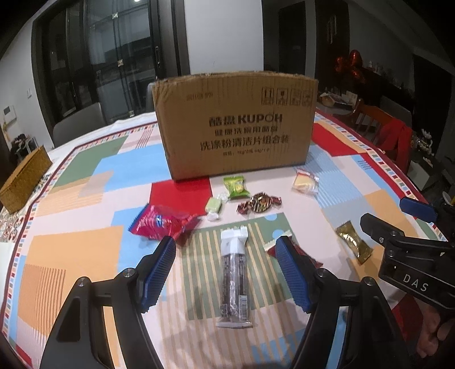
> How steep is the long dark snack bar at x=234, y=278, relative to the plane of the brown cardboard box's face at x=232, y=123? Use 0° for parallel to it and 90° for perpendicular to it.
81°
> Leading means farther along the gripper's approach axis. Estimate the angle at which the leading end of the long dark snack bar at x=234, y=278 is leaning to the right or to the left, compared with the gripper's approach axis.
left by 1°
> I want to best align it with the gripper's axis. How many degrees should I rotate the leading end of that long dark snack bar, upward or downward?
turn it down by 29°
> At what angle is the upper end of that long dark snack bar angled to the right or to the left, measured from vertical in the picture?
left by 2°
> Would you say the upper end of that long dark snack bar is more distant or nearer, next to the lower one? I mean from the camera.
more distant
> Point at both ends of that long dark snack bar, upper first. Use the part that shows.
x=232, y=226 and x=236, y=328
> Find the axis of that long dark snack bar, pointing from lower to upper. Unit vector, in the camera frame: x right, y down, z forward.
[-0.02, -0.66, 0.75]
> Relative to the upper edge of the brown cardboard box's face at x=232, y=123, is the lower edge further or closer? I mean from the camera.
further
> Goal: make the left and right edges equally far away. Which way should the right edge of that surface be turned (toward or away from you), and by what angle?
turn it toward me by 12°
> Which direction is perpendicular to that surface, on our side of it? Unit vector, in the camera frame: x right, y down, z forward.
[0.17, 0.63, -0.76]
